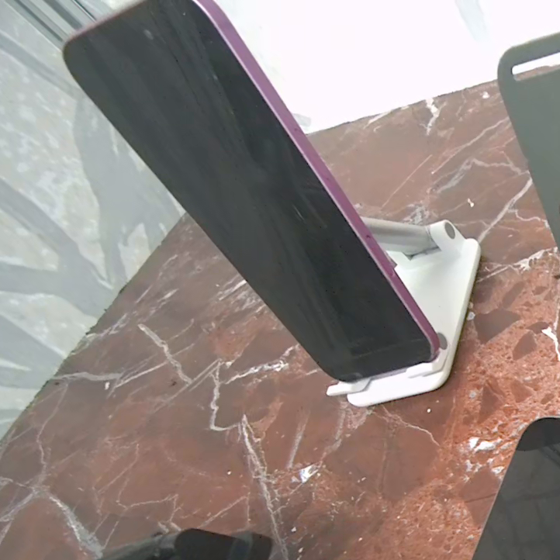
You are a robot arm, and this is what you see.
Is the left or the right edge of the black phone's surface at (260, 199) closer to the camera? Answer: Right.
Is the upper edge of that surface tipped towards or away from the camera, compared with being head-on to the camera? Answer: Towards.
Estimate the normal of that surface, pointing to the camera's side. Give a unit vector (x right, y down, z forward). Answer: [-0.56, 0.49, -0.67]
